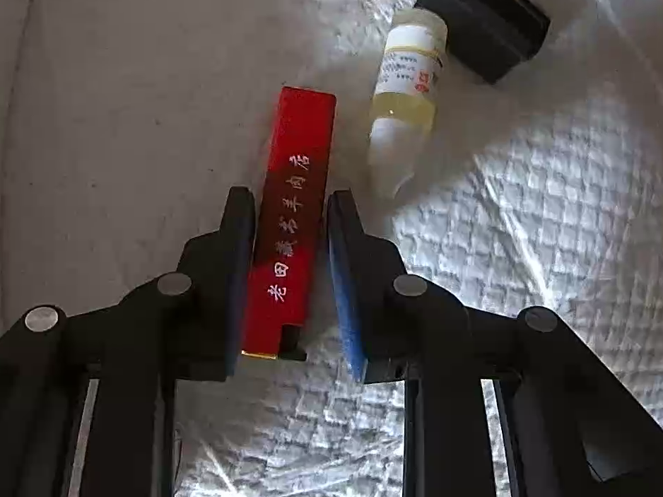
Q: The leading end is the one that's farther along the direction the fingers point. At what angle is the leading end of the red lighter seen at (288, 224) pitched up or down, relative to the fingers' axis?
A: 50° up
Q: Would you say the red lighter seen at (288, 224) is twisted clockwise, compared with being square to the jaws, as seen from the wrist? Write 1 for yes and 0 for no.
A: 1
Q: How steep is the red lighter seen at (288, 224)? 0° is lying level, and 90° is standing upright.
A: 1°
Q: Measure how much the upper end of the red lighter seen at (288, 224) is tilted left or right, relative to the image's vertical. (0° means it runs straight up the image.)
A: 8° right
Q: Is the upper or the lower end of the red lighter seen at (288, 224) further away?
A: upper
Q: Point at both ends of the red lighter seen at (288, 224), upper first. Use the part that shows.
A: (306, 89) and (269, 358)
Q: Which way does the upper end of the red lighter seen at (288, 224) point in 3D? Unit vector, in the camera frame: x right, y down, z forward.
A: x=0.11, y=-0.99, z=0.10
